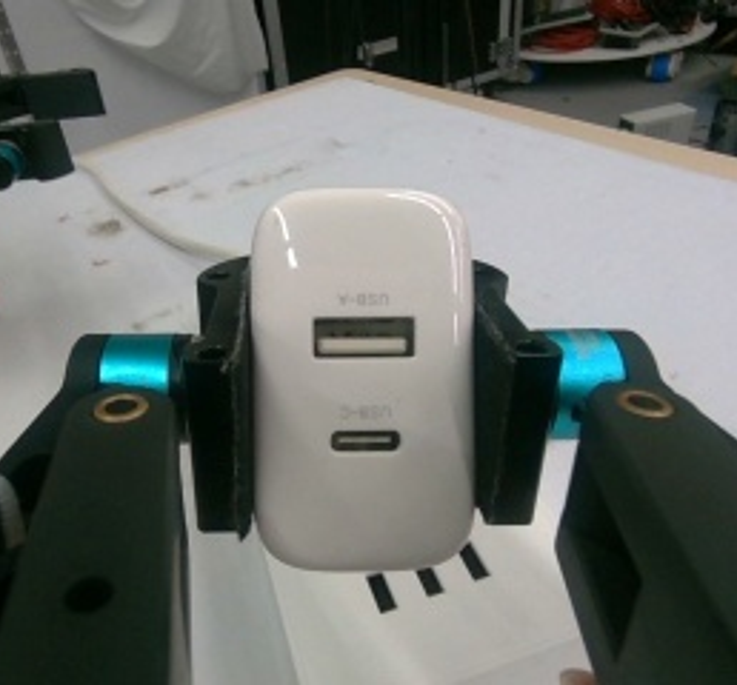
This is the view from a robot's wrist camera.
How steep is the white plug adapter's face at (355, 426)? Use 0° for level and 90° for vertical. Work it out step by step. Normal (right, down, forward): x=0.08, y=0.02, z=-1.00
Up: x=-0.07, y=-0.79, z=-0.61
Result: 54 degrees.
